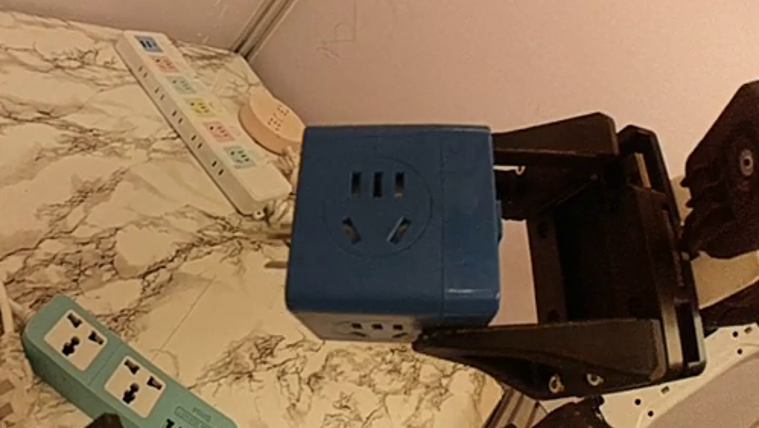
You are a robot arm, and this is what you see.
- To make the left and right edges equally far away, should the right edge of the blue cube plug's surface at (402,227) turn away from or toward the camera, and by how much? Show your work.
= Normal (right, down, forward): (-0.09, -0.37, -0.92)
Result: Turn it away from the camera by 3 degrees.
